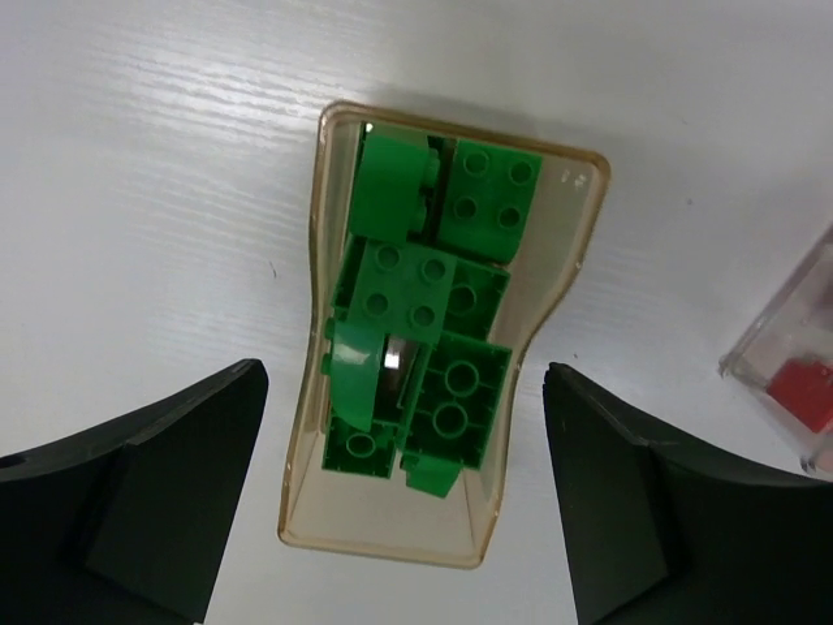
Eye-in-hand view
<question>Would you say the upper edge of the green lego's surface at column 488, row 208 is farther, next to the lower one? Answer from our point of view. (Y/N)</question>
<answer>N</answer>
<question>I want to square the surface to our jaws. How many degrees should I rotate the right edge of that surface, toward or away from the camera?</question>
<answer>Turn it 3 deg away from the camera.</answer>
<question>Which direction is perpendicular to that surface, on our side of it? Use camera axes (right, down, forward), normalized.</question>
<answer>(-0.06, 0.43, -0.90)</answer>
